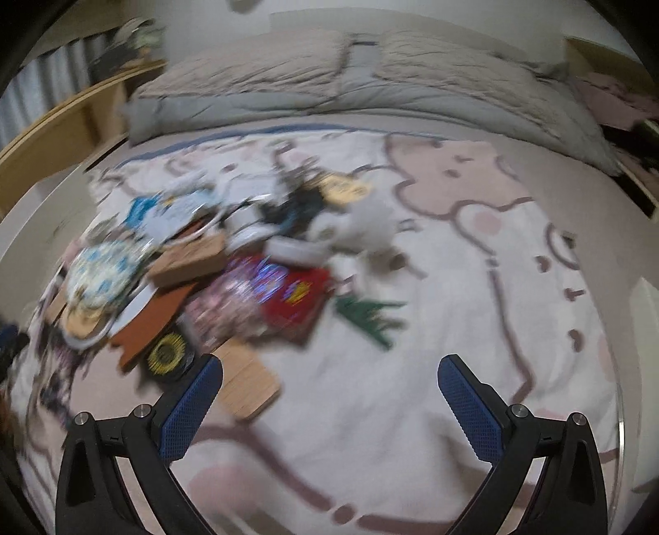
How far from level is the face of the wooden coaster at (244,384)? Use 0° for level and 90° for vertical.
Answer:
1 degree.
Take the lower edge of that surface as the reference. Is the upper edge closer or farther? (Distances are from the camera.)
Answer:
Farther.
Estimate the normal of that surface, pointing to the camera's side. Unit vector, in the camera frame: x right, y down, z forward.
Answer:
[-0.04, -0.69, -0.72]
